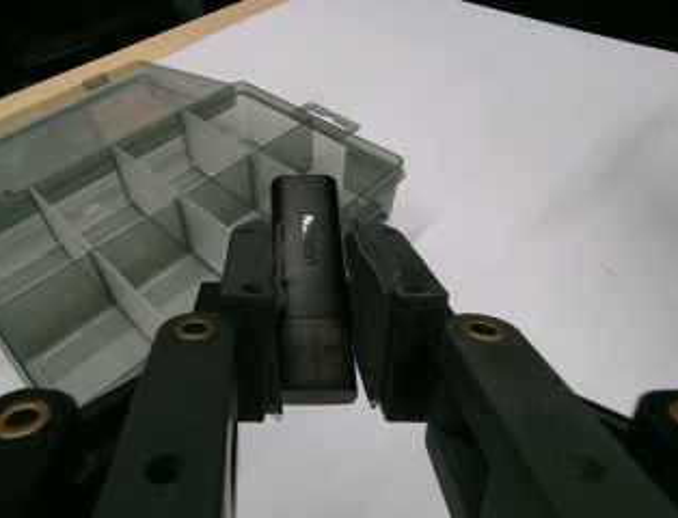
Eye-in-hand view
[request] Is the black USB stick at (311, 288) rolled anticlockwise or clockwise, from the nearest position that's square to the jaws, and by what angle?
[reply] Anticlockwise by 3 deg
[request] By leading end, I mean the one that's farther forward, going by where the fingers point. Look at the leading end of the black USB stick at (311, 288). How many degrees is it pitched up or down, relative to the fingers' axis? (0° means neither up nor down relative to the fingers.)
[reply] Up by 47 deg
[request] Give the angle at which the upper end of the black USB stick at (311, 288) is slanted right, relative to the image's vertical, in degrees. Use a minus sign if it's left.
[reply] -4
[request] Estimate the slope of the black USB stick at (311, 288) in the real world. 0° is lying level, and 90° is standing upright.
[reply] 16 deg
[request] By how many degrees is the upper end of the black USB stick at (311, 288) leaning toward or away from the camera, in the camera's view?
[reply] Away by 23 deg
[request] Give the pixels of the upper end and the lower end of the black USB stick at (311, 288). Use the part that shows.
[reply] (302, 175) and (320, 404)
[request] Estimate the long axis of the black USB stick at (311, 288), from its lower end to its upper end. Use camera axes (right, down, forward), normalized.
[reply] (-0.10, -0.90, 0.43)
